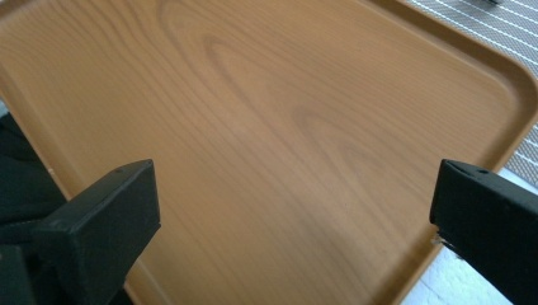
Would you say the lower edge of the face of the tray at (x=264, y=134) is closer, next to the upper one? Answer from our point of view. Yep
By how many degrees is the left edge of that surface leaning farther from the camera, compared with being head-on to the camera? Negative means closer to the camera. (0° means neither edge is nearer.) 5
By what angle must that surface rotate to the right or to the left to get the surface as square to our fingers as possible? Turn it right by 6°
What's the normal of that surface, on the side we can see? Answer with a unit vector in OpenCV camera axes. (-0.07, -0.40, -0.91)
